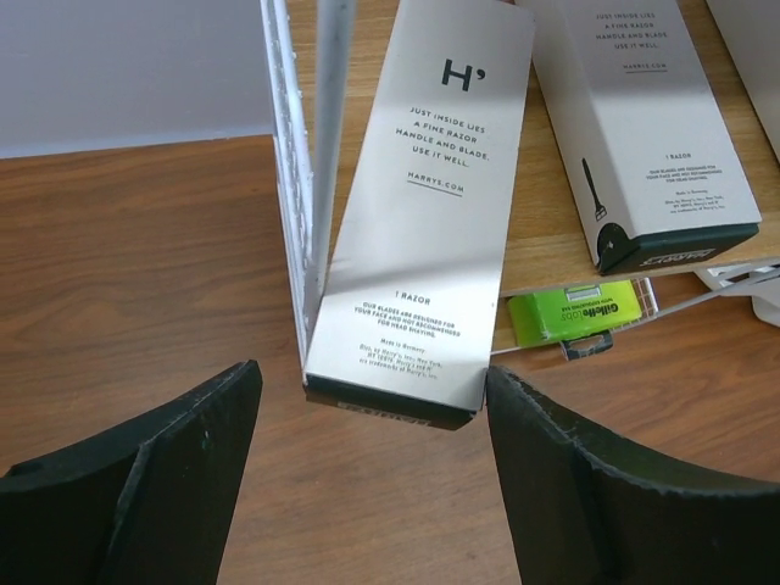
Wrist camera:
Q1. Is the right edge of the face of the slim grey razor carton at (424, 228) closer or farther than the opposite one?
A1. farther

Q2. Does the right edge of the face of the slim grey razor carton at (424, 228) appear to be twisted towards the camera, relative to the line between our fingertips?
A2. no

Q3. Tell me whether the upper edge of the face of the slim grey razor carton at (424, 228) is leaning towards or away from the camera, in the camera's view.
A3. away

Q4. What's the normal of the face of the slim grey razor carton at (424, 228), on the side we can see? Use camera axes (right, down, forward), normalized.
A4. x=0.15, y=-0.29, z=-0.94

